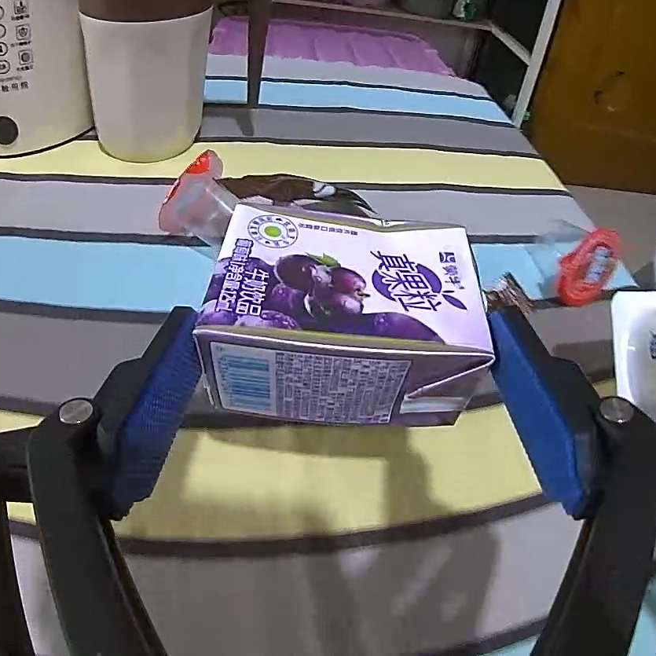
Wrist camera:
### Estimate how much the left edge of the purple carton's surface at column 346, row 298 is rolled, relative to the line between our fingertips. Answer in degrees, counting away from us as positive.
-6

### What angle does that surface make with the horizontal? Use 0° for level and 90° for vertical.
3 deg.

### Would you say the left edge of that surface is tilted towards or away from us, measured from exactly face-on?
Towards.

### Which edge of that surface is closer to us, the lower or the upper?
Lower.

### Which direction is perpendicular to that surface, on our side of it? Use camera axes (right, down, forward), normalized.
(0.09, -0.65, -0.76)

